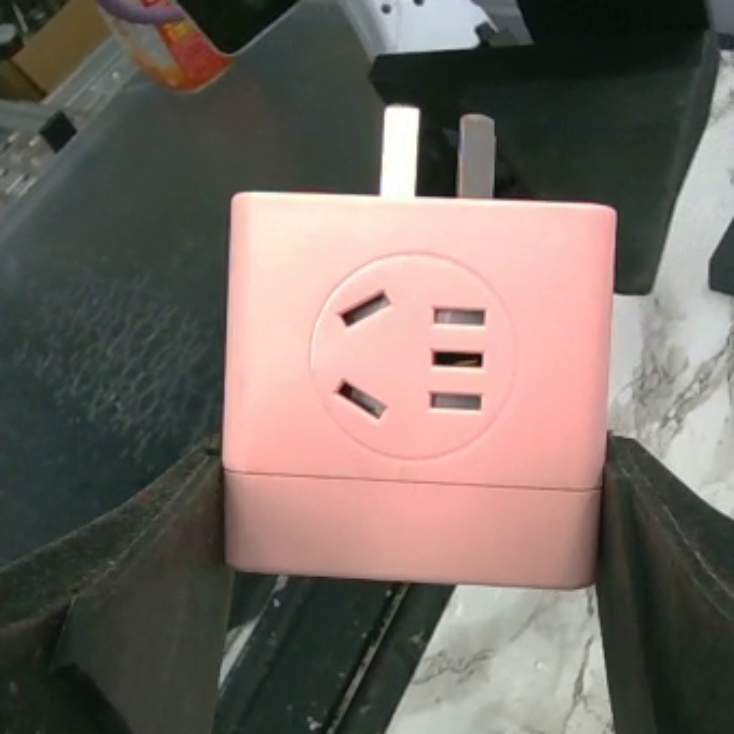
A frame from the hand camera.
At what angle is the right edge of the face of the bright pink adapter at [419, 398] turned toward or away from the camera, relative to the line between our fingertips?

0°

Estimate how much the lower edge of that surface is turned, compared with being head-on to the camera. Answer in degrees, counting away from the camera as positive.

6

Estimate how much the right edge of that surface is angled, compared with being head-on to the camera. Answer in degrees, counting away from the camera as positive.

-4

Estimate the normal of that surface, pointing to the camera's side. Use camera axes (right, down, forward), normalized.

(-0.13, 0.07, -0.99)

